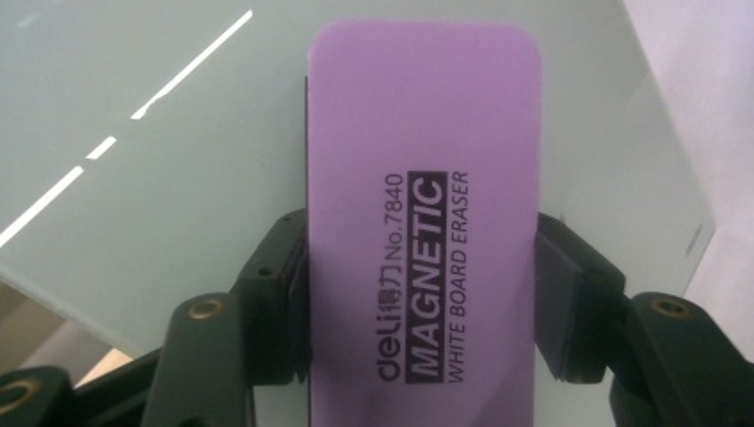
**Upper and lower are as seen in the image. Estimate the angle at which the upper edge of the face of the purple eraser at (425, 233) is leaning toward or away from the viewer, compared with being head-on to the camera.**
4 deg toward.

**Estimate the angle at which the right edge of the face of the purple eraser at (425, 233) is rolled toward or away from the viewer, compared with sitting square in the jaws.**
3 deg away.

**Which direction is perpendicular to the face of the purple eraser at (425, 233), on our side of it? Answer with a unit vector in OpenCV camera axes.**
x=0.04, y=0.02, z=-1.00

